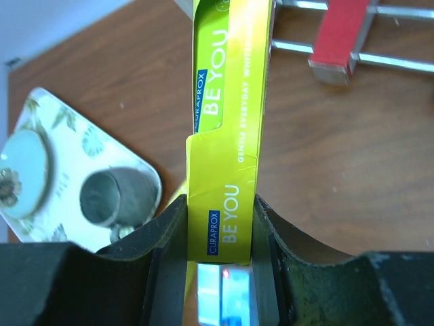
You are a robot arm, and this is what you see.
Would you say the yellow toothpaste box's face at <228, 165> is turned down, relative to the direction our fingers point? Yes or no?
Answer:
no
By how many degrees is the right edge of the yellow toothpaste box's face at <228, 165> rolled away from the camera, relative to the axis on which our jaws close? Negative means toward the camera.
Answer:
-2
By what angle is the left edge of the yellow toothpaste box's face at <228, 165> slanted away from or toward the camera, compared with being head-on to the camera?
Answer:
1 degree away
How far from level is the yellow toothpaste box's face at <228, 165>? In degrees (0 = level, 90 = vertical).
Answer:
26 degrees
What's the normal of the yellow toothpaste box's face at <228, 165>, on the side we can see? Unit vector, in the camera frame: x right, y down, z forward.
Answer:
[-0.06, 0.13, -0.99]
